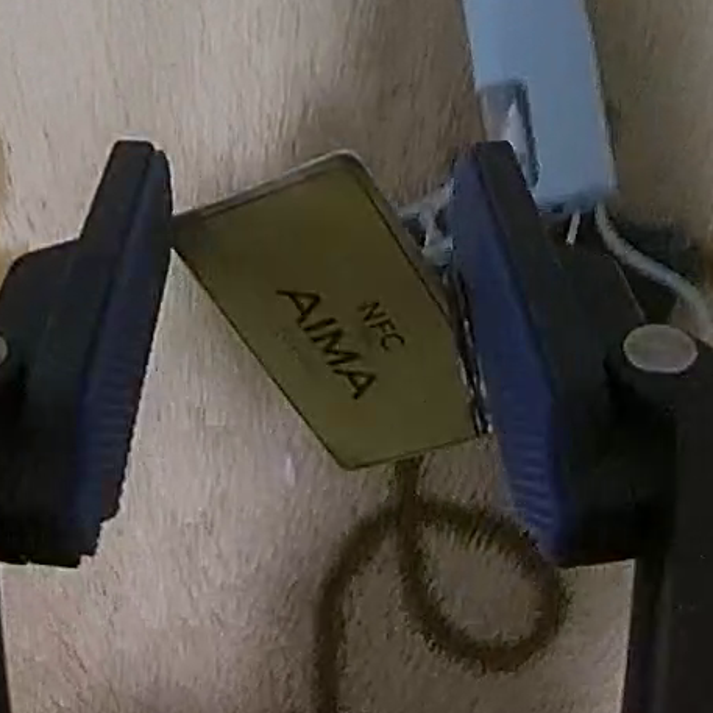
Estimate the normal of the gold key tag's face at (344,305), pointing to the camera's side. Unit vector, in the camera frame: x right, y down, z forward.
x=-0.09, y=0.59, z=-0.80

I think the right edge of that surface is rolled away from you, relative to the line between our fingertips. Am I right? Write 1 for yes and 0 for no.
0

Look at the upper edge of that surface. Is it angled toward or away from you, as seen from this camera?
Toward me

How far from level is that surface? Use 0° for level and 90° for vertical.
33°

